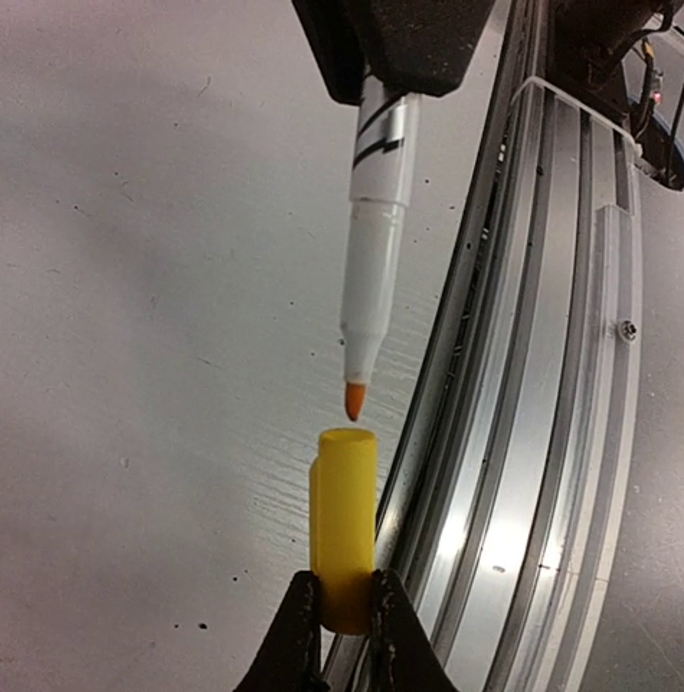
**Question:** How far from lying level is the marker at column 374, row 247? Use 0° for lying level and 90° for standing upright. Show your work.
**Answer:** Ends: upper column 392, row 75; lower column 354, row 420
Axis, lower to upper (right, down, forward): [0.10, -0.97, -0.23]
Up: [0.21, -0.34, -0.92]
Result: 34 degrees

